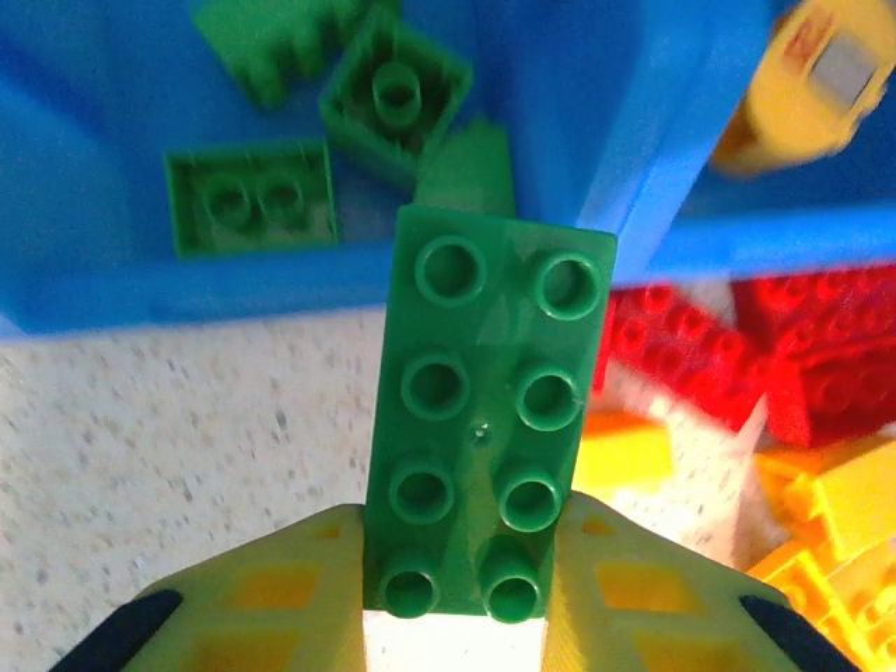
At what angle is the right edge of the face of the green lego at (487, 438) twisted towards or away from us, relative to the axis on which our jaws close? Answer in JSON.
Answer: {"direction": "away", "degrees": 4}
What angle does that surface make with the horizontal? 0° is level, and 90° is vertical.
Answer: 9 degrees
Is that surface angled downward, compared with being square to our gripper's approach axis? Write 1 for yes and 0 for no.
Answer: 0
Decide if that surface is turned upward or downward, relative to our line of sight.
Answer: Down
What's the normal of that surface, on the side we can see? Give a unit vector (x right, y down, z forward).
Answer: x=0.05, y=0.19, z=-0.98
